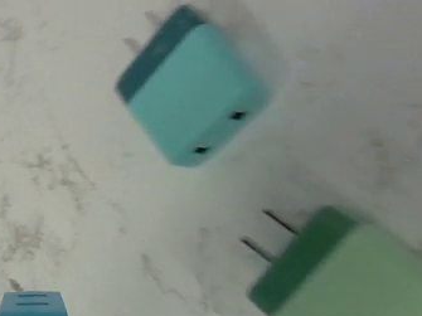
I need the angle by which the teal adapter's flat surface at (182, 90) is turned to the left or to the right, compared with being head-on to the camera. 26° left
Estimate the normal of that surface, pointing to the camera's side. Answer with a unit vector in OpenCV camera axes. (-0.37, -0.05, -0.93)
